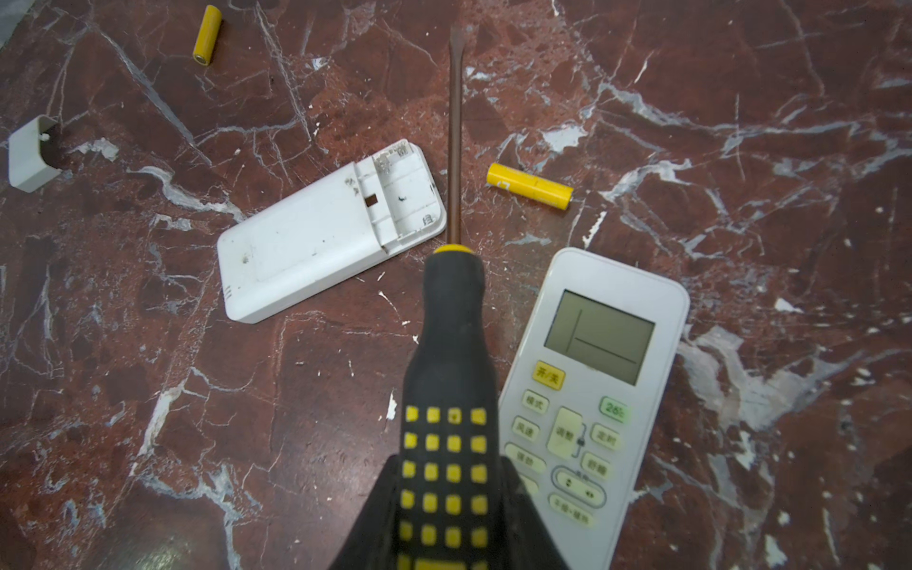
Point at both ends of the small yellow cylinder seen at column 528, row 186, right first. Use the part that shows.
column 570, row 199 and column 487, row 173
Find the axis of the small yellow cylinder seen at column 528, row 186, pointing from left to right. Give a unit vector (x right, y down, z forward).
[0.89, 0.37, -0.27]
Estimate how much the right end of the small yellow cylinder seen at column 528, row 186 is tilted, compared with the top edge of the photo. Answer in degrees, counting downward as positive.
18
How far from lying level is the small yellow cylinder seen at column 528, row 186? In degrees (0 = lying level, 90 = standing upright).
1°
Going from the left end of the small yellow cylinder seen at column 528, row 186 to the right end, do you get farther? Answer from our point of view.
no
